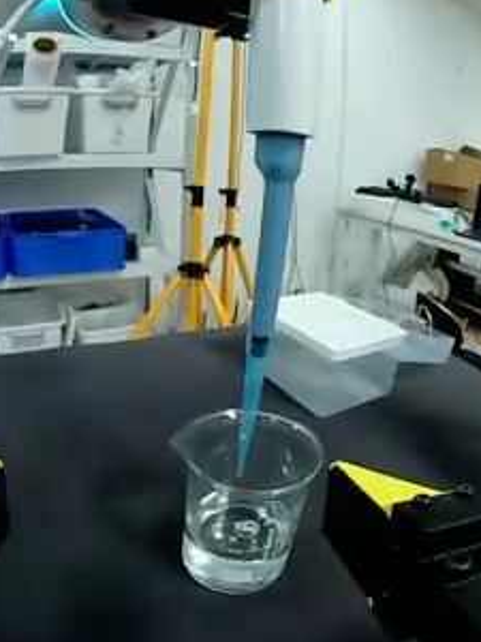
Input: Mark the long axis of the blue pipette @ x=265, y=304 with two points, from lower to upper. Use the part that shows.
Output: x=238, y=473 and x=283, y=133
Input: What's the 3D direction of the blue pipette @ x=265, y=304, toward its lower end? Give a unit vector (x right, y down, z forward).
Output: x=-0.11, y=0.92, z=0.39
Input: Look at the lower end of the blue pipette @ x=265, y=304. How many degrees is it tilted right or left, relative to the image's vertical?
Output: left by 8 degrees
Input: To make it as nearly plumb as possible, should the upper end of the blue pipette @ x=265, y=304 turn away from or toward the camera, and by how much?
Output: turn it away from the camera by 3 degrees
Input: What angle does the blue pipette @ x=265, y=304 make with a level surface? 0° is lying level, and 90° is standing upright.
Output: 86 degrees
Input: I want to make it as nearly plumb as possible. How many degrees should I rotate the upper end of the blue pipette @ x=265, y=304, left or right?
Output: turn it left by 2 degrees
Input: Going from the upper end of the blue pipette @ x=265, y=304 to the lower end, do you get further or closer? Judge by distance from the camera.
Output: further
